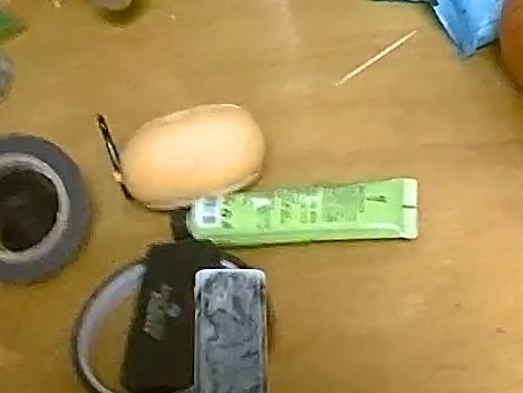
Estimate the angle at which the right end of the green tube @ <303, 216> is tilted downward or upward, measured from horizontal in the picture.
5° upward
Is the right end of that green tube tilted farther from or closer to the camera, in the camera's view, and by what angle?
5° closer to the camera
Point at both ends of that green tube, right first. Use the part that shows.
<418, 206> and <188, 226>
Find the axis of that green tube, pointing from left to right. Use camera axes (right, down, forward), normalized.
x=0.99, y=-0.09, z=-0.14
